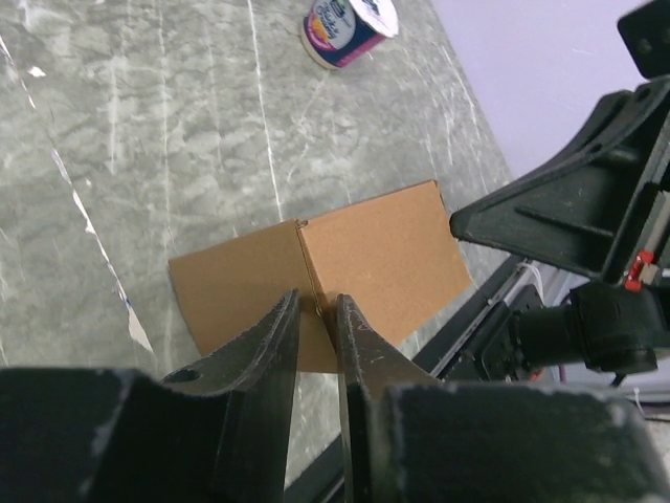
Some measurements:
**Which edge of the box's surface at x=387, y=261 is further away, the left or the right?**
Right.

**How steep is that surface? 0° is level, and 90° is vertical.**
6 degrees.

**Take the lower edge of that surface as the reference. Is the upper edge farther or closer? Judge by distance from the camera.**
Farther.

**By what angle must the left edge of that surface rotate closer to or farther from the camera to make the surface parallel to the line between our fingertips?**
Turn it 43 degrees farther from the camera.

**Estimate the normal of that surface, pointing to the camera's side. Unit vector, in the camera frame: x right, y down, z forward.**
x=0.69, y=-0.20, z=-0.70

